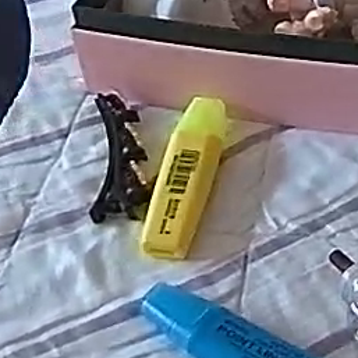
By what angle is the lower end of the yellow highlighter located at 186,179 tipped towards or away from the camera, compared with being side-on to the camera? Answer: 39° towards
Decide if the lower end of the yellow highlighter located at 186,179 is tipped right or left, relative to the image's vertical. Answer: Left
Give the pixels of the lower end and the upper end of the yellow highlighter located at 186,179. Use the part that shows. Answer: 160,261 and 213,97
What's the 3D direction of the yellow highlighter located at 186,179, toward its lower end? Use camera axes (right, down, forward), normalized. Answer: (-0.25, 0.74, -0.62)
